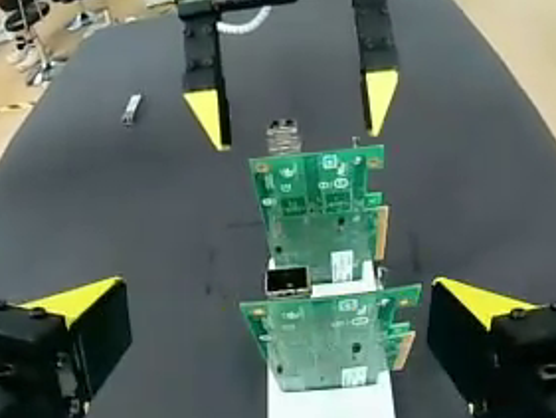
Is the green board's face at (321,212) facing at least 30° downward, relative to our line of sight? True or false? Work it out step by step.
Normal (right, down, forward): [0.04, 0.78, -0.63]
Result: true

